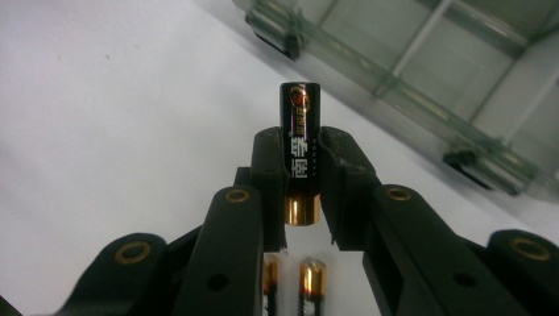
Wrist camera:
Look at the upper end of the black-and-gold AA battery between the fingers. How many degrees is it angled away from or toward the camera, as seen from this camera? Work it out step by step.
Ends: upper (300,82); lower (303,224)
Axis, lower to upper (right, down, forward): x=-0.03, y=-0.99, z=-0.13
Result: Toward by 7 degrees
